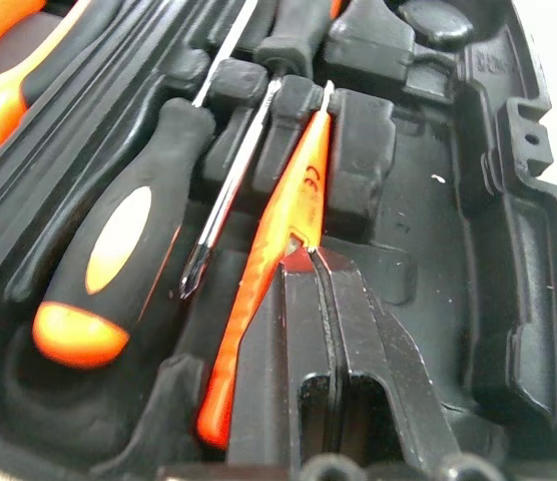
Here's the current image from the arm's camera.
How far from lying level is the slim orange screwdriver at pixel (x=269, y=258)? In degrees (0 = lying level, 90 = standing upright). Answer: 4 deg
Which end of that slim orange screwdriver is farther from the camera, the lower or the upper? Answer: the upper end
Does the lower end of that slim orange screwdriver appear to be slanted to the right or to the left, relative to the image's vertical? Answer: to the left
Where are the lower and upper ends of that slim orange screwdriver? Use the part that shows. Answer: (x=192, y=436) and (x=344, y=87)
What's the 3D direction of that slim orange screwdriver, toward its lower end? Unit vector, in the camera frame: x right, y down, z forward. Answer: x=-0.33, y=0.76, z=-0.57
